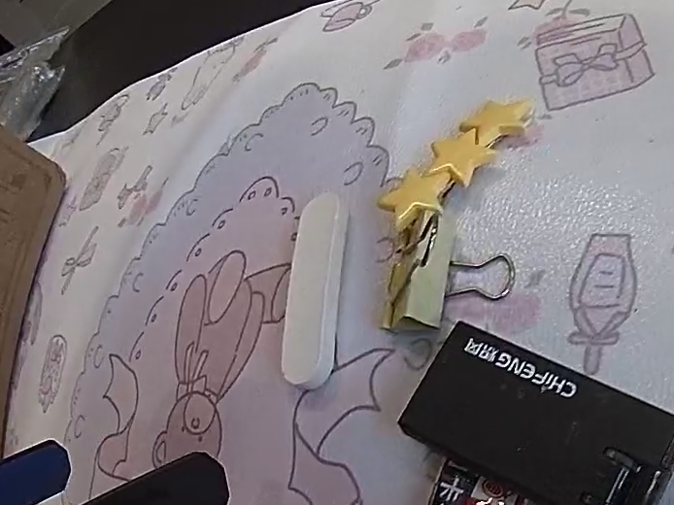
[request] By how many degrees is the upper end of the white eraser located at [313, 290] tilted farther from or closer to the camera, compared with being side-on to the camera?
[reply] Farther by 24°
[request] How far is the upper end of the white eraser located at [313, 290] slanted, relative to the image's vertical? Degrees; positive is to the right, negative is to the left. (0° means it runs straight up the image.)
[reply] 6
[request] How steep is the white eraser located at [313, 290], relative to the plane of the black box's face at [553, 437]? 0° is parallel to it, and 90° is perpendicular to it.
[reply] 2°
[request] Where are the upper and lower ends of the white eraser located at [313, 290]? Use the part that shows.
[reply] [327, 193] and [307, 388]
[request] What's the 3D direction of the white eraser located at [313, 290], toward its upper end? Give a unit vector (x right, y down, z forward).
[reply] [0.08, -0.88, 0.46]
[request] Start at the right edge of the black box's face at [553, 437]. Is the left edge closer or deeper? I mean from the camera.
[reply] Deeper
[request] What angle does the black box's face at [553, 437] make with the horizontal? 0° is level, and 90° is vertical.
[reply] 2°
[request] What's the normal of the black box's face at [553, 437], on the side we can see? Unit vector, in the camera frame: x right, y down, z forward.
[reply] [-0.53, -0.45, -0.72]
